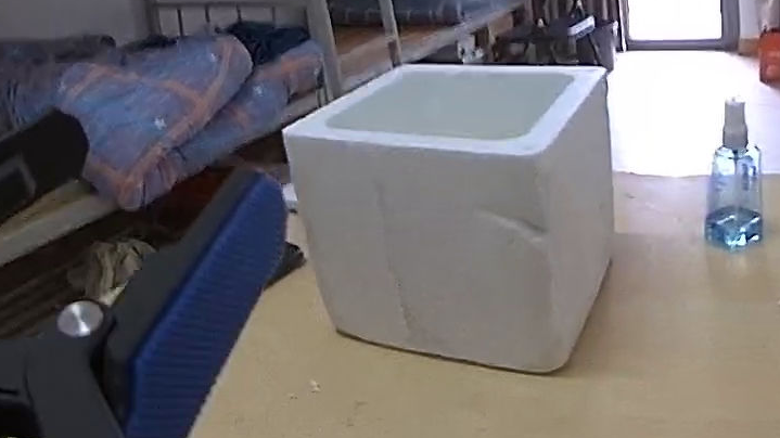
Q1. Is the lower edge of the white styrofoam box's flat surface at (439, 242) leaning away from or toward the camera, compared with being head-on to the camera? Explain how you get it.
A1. Normal (right, down, forward): (-0.47, 0.47, -0.75)
Result: Away

